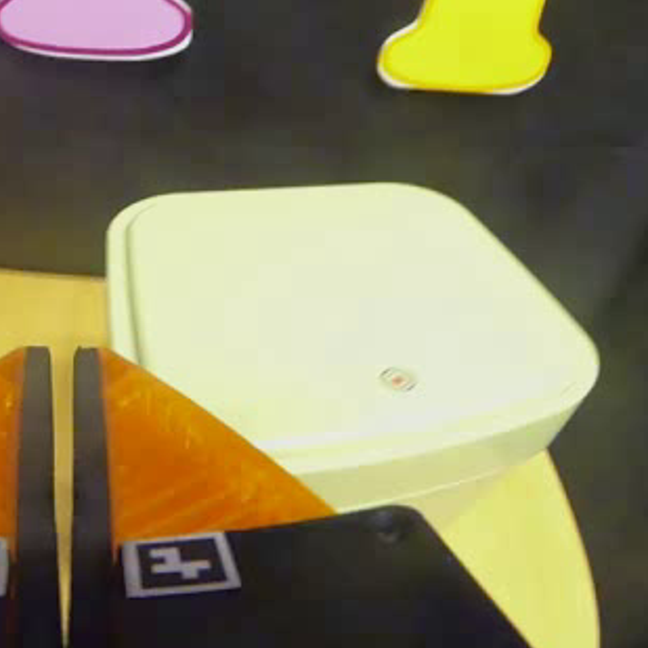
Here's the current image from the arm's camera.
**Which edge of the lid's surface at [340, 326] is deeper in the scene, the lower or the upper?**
The upper edge.

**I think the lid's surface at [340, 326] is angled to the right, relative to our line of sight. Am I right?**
Yep.

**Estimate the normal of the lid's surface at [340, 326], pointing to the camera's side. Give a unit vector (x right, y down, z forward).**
(0.18, -0.74, -0.65)

